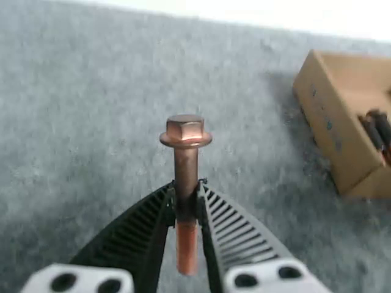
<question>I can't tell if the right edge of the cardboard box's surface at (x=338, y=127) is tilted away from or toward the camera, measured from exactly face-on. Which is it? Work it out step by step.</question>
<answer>Normal (right, down, forward): (-0.99, -0.05, -0.14)
Result: Toward.</answer>
